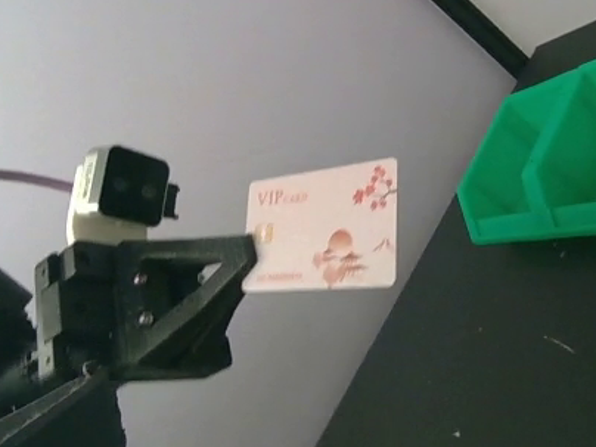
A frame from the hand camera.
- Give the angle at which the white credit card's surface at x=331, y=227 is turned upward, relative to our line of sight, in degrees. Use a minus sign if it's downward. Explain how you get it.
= Normal (right, down, forward): (-0.63, -0.20, -0.75)
Result: 14
